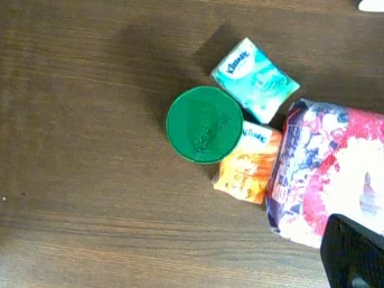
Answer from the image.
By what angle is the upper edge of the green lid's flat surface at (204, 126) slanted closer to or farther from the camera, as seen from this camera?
Closer to the camera by 4 degrees.
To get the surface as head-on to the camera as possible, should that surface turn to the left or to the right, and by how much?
Turn it to the left by 6 degrees.
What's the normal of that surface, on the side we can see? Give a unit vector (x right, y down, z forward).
x=0.07, y=0.11, z=-0.99
